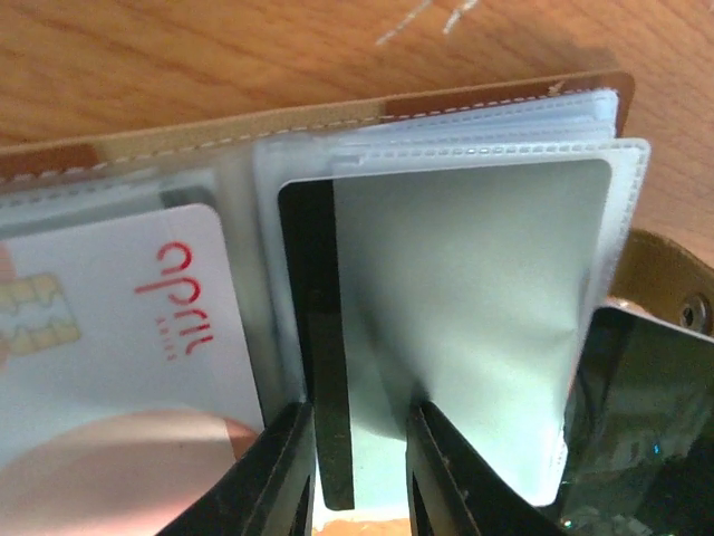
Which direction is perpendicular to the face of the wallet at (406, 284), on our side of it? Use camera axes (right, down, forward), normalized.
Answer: [0.16, 0.42, -0.89]
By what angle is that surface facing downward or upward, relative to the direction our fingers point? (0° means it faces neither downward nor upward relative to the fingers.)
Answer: 1° downward
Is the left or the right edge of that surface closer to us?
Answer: the left edge
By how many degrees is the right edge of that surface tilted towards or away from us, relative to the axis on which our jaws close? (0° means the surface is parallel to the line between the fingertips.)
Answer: 9° away from us
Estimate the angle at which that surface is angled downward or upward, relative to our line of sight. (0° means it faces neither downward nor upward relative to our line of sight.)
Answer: 28° downward
